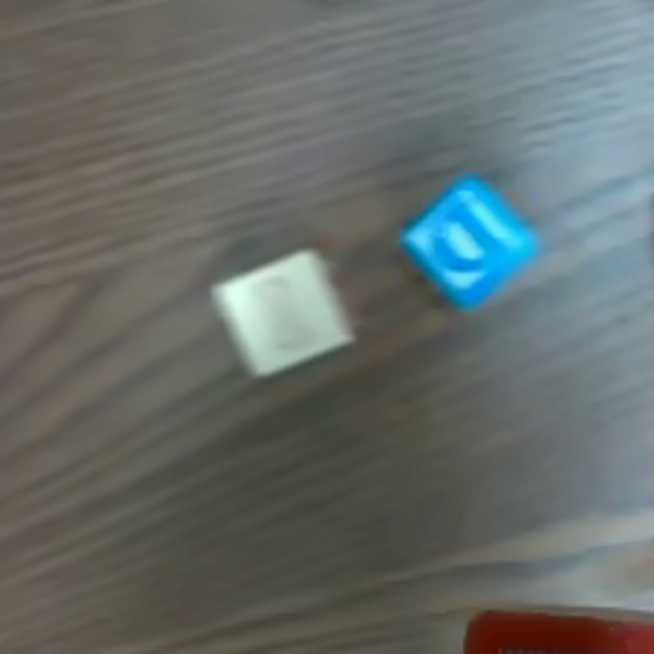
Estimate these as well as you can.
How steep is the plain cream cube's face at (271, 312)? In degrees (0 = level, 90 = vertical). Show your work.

Normal (right, down, forward): x=-0.15, y=0.12, z=-0.98
Up: x=-0.19, y=0.09, z=-0.98
Result: 3°.

